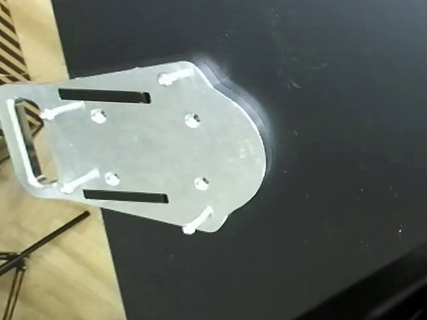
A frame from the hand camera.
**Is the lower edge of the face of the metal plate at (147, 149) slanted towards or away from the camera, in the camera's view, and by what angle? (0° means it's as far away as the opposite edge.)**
Away by 24 degrees

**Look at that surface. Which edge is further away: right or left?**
Left

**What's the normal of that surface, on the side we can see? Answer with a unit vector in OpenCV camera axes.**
(-0.43, 0.37, -0.82)

